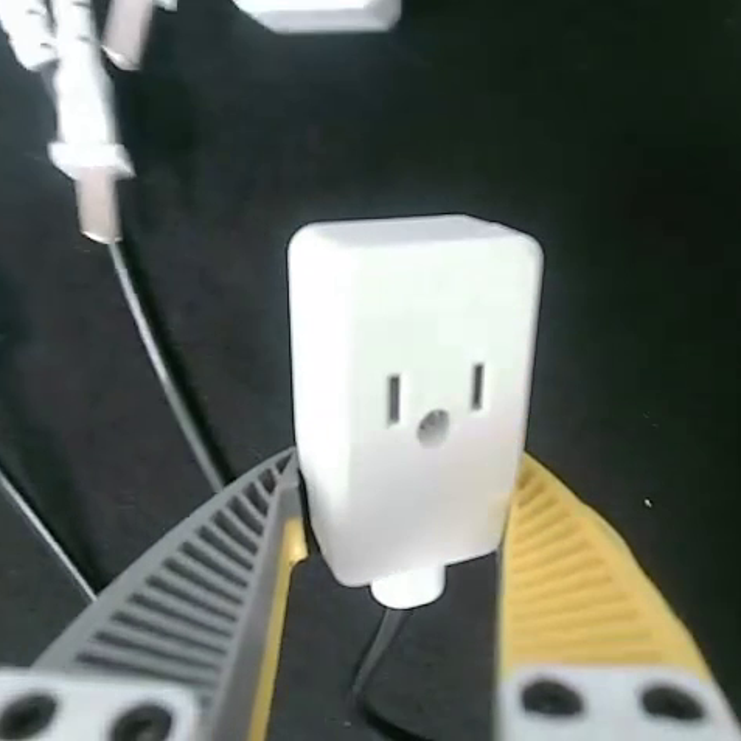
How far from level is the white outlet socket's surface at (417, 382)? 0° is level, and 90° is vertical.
25 degrees.
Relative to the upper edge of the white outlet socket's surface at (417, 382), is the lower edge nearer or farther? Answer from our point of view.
Farther.
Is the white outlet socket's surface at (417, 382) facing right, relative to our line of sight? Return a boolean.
True
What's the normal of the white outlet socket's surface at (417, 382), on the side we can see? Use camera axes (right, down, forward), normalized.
(0.25, 0.34, -0.91)
